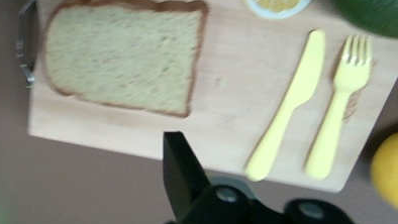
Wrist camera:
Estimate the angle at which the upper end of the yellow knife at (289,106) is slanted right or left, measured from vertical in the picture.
right by 28 deg
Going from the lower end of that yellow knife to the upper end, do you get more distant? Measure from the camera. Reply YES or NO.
NO
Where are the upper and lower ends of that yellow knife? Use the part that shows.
(327,33) and (250,179)
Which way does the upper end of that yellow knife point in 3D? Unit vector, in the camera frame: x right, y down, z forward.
(0.35, -0.77, -0.53)
